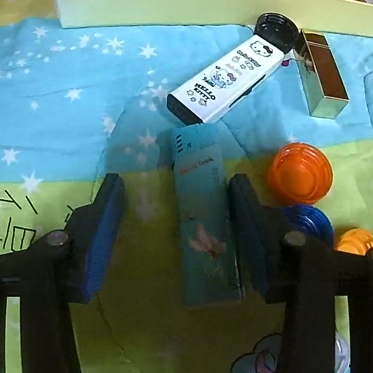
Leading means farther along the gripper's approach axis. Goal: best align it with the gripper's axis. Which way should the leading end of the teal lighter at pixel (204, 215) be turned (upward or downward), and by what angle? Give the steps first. Ends: upper (197, 124); lower (210, 304)
Axis, lower to upper (right, down, forward): [-0.05, -0.93, 0.36]
Fingers: [-0.04, -0.52, 0.86]
Result: Turn it 37° downward.
